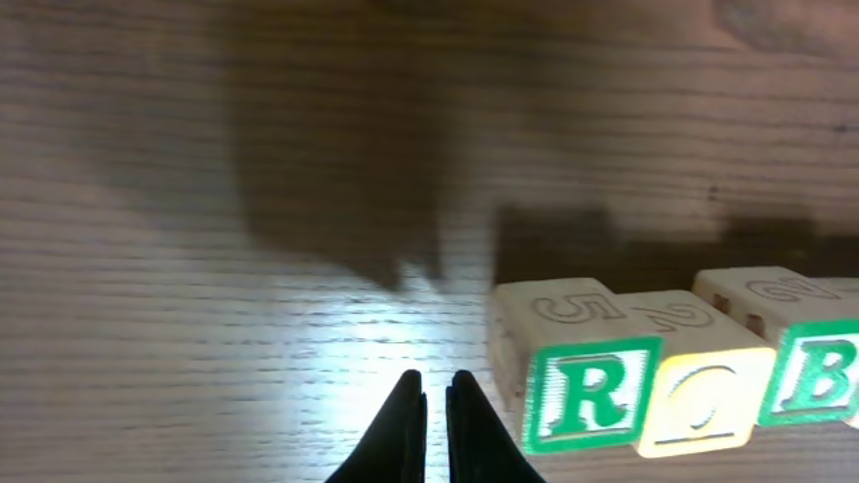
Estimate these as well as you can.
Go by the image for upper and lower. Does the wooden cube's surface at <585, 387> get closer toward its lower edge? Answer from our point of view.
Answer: Nope.
